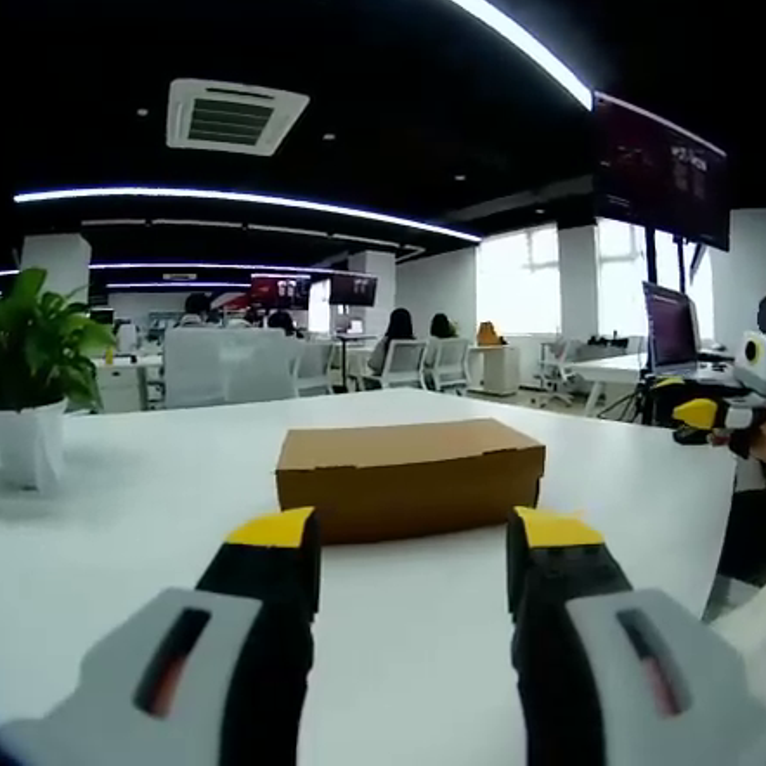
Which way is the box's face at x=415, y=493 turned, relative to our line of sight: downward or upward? Down
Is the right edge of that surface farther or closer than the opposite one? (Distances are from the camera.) Farther
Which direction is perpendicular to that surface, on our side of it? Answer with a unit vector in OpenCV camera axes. [0.15, 0.19, -0.97]
